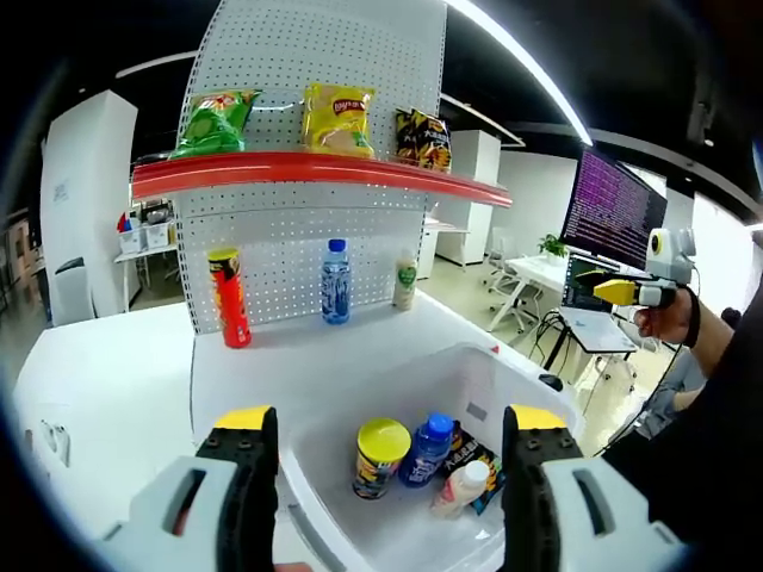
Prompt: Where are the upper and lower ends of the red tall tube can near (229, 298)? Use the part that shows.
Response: (222, 248) and (241, 347)

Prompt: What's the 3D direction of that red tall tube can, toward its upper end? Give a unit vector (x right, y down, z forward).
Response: (0.07, -0.92, -0.39)

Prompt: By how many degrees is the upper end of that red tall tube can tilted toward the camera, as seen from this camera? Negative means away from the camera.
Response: 24

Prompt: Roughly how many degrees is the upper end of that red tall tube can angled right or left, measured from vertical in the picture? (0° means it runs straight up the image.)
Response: Left by 11°.

